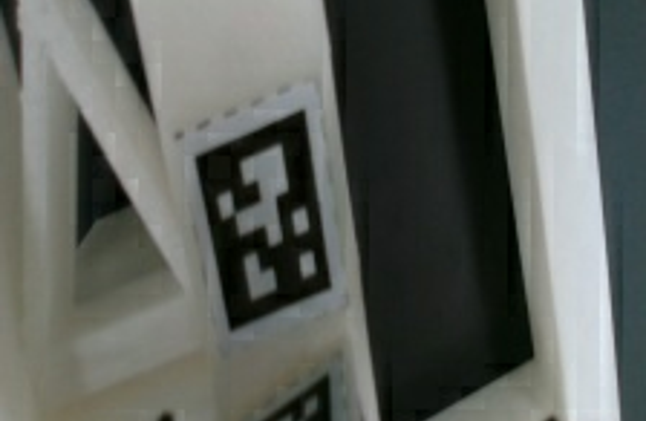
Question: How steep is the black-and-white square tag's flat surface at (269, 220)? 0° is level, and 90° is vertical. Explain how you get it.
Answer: Normal (right, down, forward): (-0.03, 0.30, -0.95)
Up: (0.03, 0.33, -0.94)
Result: 4 degrees

